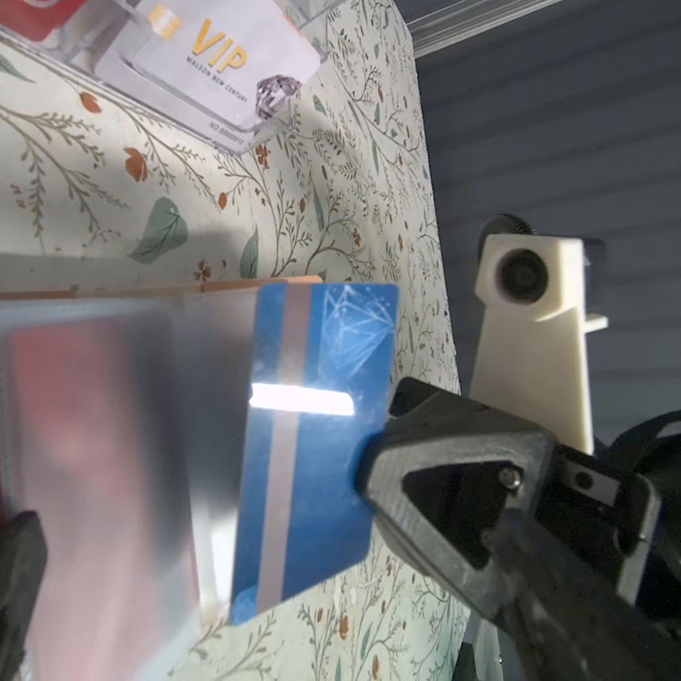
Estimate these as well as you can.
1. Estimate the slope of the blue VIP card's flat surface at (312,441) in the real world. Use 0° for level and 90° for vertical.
29°.
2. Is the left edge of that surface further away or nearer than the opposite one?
Nearer.
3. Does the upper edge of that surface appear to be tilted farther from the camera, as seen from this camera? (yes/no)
No.
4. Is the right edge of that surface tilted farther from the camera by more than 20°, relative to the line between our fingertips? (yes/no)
Yes.
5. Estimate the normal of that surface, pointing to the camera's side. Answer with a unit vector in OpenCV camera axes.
[0.68, 0.23, -0.69]
